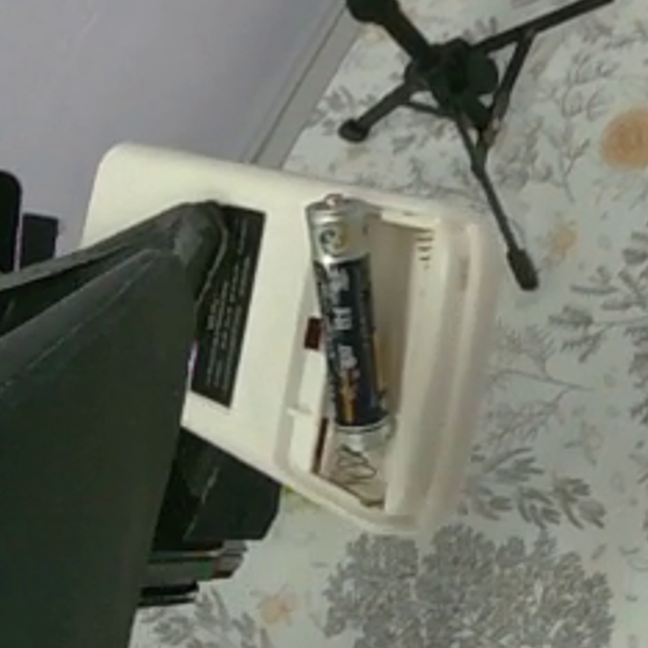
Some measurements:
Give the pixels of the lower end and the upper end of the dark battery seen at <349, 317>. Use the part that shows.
<362, 443> and <337, 194>
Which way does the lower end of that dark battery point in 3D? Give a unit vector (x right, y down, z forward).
x=0.11, y=0.96, z=0.25
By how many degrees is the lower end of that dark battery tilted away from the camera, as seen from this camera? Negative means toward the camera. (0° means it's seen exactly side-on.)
15
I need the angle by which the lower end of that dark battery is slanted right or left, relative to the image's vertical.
right by 6 degrees
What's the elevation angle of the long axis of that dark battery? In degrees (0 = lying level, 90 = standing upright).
40 degrees
